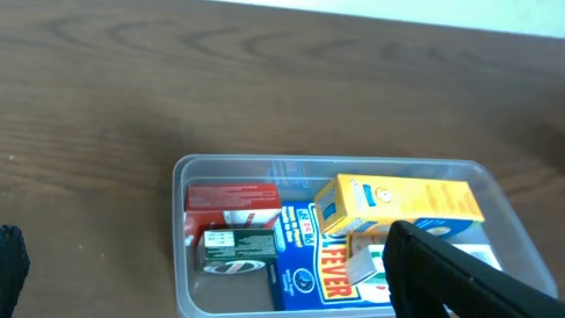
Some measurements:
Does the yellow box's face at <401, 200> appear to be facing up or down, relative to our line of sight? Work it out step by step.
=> Normal (right, down, forward): x=0.33, y=-0.43, z=-0.84
Result: up
